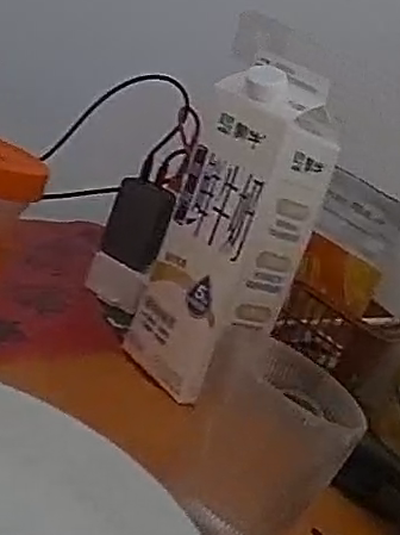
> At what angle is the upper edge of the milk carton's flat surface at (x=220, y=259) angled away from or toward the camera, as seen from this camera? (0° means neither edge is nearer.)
away from the camera by 7°
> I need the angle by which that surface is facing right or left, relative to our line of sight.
left by 36°
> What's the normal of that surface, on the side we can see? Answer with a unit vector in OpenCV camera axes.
x=-0.61, y=-0.10, z=-0.79
